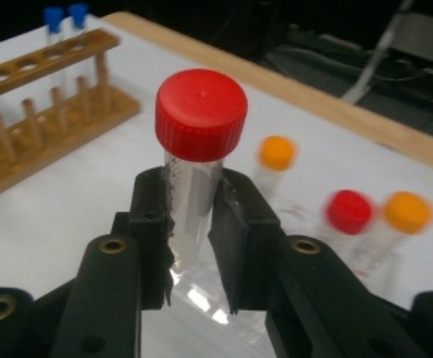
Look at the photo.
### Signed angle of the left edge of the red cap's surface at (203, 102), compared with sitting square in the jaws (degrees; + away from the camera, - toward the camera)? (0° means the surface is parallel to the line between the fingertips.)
-3

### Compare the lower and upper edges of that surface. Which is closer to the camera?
Lower

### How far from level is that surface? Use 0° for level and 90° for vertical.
9 deg

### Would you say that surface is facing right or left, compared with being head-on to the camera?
Right

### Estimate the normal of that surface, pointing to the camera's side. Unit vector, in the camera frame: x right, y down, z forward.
(0.20, -0.55, -0.81)

